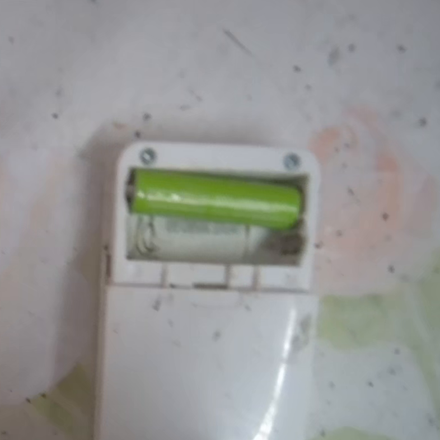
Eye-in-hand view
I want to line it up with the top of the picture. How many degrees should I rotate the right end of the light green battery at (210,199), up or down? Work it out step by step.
Ends: right (301,211); left (131,189)
Result: turn it up by 7 degrees
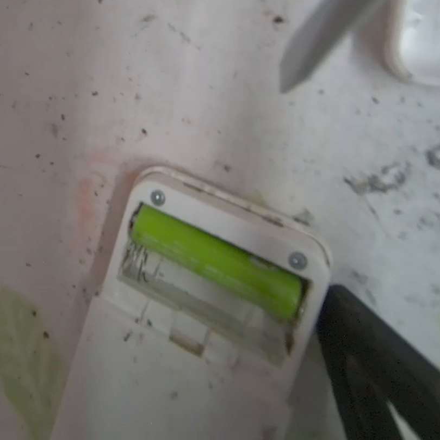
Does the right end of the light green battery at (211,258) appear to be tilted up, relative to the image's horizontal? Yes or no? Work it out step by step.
Ends: right (300,303); left (134,219)
Result: no
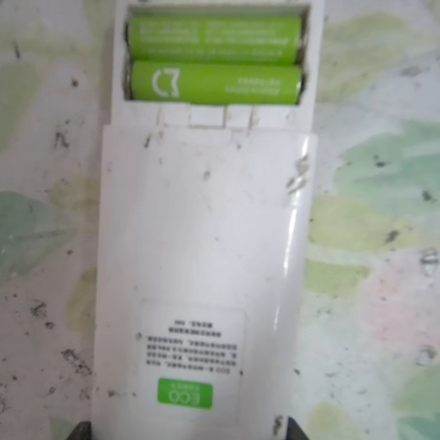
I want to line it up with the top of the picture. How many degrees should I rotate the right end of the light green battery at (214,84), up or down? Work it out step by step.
Ends: right (301,85); left (130,82)
Result: turn it up by 1 degree
